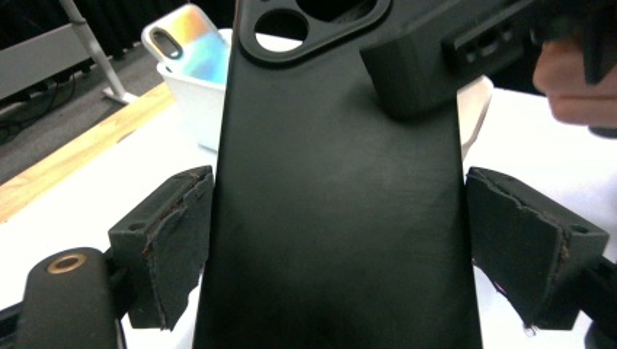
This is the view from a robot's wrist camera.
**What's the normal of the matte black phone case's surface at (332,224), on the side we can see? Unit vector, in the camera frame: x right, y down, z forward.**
(0.01, -0.28, -0.96)

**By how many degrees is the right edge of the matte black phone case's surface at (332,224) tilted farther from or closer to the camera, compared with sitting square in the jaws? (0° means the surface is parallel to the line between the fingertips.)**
0°

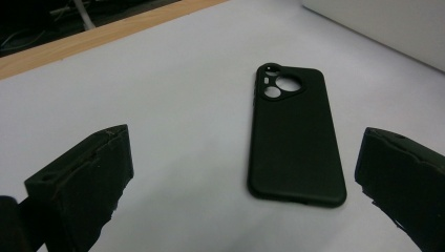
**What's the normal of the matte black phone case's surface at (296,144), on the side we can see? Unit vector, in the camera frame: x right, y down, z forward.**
(0.01, -0.60, -0.80)

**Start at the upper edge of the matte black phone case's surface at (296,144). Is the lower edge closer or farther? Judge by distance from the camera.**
closer

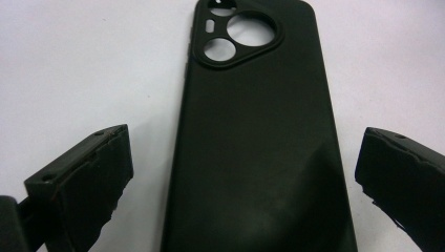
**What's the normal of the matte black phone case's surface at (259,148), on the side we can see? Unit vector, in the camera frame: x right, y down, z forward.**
(0.03, -0.41, -0.91)

